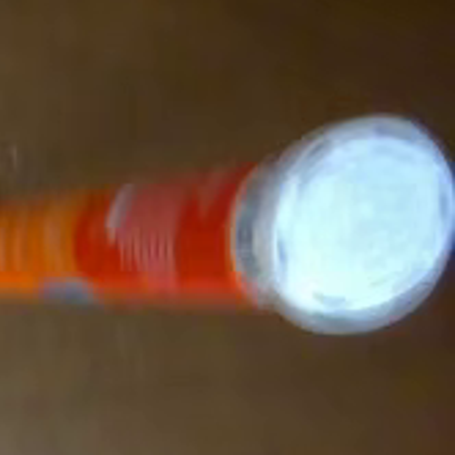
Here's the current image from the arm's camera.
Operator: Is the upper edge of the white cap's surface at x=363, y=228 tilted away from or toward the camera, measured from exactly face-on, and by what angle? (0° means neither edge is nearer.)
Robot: 3° toward the camera
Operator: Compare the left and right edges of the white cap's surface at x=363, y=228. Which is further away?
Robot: the right edge
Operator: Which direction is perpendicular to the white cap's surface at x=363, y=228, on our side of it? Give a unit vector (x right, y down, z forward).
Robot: [0.62, 0.02, -0.78]
